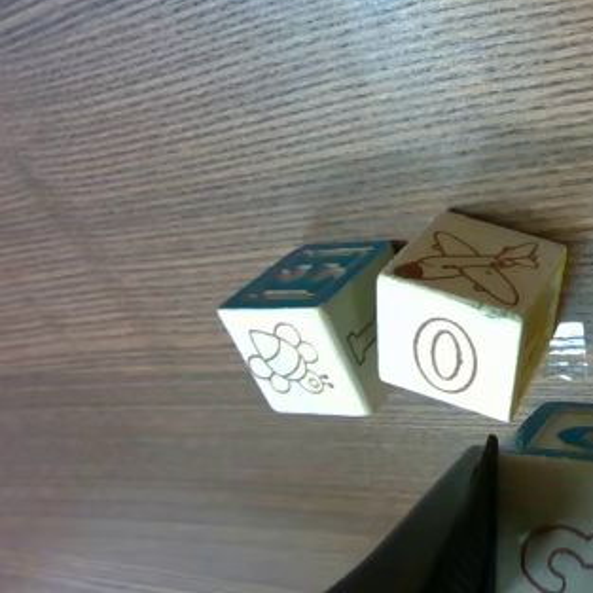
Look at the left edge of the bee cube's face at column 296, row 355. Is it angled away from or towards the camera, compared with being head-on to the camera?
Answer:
Away
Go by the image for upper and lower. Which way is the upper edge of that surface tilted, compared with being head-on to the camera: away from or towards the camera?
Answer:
Towards
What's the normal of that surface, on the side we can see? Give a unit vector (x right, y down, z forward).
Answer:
[-0.59, 0.52, -0.61]
